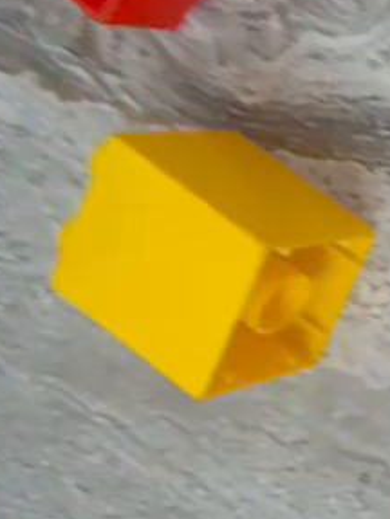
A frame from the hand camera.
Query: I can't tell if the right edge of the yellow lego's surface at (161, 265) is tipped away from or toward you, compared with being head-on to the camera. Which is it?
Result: Toward.
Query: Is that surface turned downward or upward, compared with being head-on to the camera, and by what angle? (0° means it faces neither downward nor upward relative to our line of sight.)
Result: 8° down.
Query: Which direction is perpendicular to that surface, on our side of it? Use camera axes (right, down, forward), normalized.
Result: (-0.68, 0.09, -0.73)
